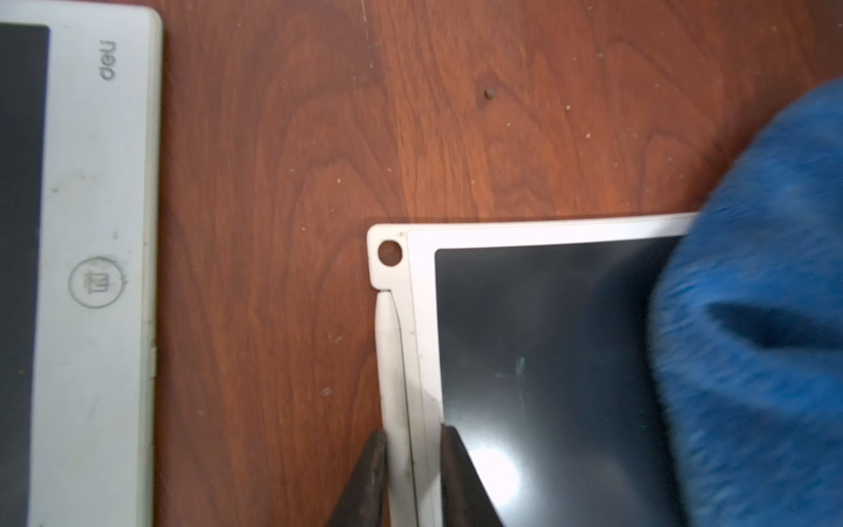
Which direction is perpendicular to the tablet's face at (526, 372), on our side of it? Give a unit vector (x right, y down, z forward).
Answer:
x=0.20, y=-0.15, z=-0.97
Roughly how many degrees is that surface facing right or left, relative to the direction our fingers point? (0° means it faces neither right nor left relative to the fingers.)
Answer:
13° right.
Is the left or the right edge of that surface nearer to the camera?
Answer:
The left edge.
